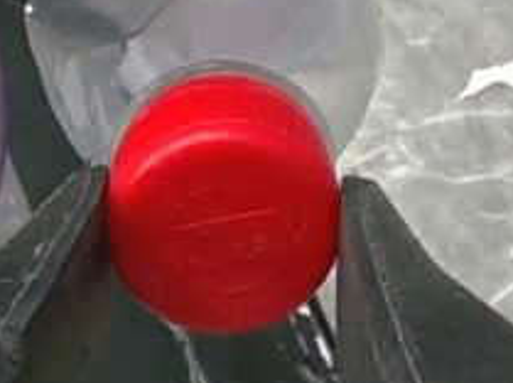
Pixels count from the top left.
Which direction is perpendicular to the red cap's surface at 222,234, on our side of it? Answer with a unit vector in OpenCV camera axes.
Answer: x=0.06, y=0.45, z=-0.89
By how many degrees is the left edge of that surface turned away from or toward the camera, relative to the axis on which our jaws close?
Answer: toward by 4 deg
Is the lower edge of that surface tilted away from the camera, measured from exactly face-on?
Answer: yes
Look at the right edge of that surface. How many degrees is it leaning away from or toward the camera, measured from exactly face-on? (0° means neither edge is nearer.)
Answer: away by 2 deg
